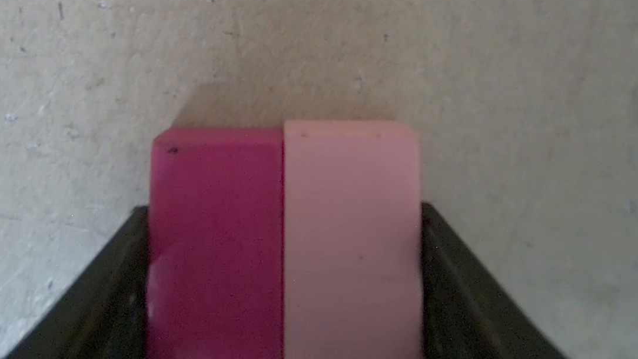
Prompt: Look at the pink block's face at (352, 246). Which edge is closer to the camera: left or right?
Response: the left edge

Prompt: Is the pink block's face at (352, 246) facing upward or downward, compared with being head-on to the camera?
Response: downward

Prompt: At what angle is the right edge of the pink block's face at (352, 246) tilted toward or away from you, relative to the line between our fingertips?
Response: 0 degrees

